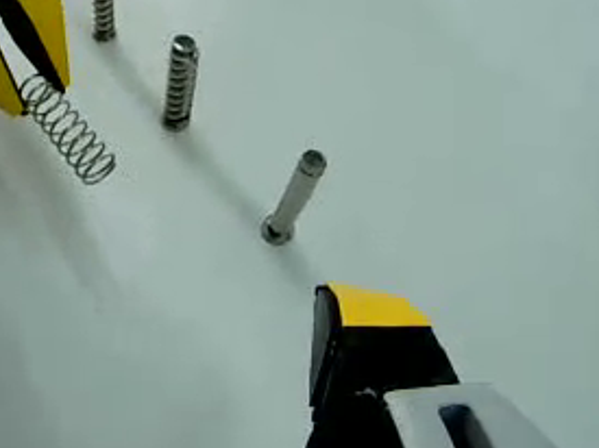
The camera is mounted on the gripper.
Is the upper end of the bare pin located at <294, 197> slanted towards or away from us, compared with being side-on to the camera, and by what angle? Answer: 54° towards
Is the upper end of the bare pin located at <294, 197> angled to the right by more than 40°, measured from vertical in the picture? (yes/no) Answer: No
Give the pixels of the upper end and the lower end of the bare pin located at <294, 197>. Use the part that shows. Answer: <319, 151> and <268, 242>
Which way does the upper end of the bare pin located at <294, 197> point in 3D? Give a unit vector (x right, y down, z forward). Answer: [0.31, -0.48, -0.82]
